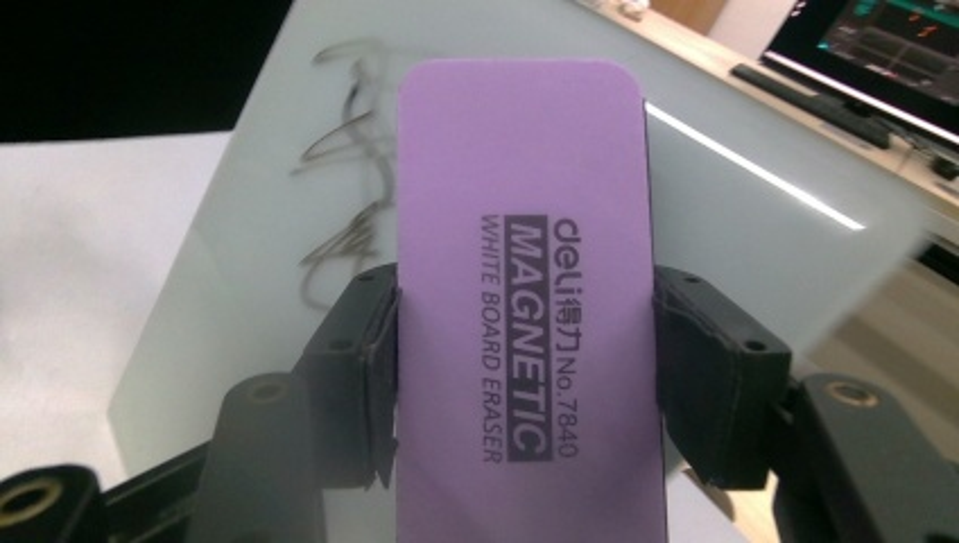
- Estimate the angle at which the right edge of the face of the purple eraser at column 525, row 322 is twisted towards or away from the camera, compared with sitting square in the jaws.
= 3 deg towards
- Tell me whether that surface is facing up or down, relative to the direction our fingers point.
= Up
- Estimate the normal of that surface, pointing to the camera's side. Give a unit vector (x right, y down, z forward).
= (-0.04, -0.08, -1.00)
